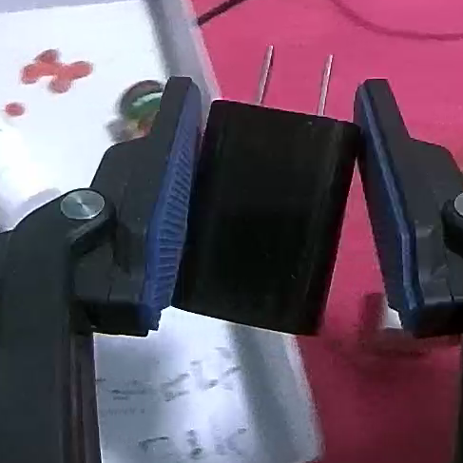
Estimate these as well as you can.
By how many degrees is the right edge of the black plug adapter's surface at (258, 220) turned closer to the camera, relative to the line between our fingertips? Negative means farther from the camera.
5

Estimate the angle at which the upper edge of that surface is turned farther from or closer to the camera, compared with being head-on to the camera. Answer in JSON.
{"direction": "farther", "degrees": 1}

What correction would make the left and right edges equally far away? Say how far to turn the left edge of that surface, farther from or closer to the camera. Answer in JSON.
{"turn": "closer", "degrees": 6}

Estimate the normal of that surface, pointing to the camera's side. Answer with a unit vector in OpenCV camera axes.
(-0.14, 0.00, -0.99)

